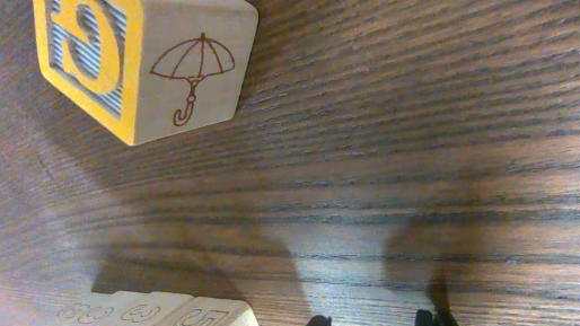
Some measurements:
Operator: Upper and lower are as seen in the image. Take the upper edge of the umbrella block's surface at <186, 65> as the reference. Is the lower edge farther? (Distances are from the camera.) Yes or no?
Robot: Yes.
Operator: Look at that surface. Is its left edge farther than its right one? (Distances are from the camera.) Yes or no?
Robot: No.
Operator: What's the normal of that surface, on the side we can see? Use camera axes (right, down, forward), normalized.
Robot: (0.76, 0.53, -0.37)
